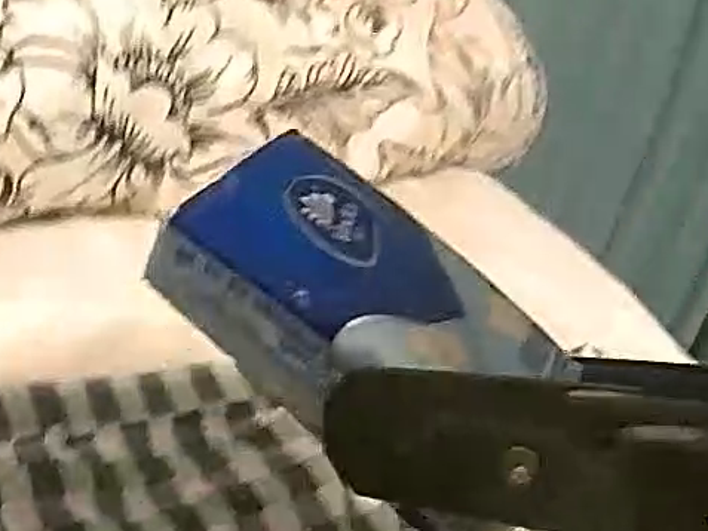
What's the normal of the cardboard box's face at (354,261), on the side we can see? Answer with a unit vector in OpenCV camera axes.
[0.44, -0.72, -0.54]
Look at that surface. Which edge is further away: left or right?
The right edge.
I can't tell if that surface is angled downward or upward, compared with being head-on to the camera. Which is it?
Upward.
